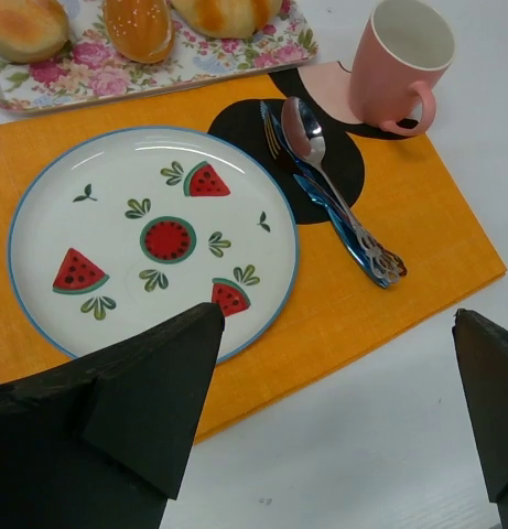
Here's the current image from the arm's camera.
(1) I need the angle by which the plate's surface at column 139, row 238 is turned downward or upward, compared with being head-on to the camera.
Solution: 22 degrees upward
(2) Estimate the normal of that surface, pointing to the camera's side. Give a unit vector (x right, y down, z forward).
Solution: x=0.11, y=-0.32, z=-0.94
